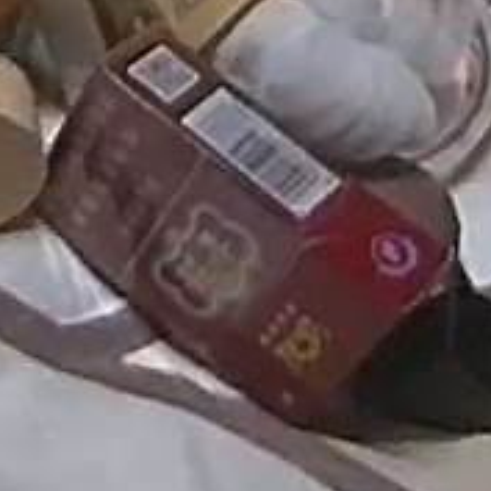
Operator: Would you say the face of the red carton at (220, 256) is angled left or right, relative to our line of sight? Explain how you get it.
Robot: Normal (right, down, forward): [-0.55, 0.51, -0.66]
Result: left
